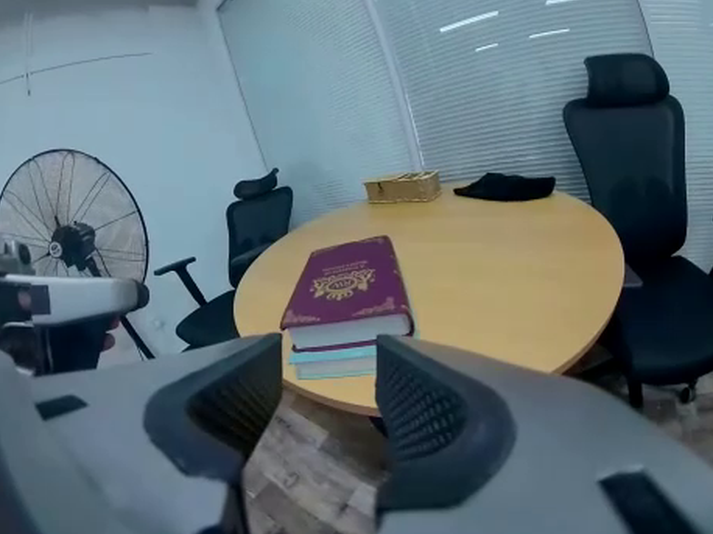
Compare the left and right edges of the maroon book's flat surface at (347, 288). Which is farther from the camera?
left
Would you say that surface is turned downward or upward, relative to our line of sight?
up
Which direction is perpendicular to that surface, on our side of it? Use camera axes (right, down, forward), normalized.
[-0.23, -0.84, -0.49]
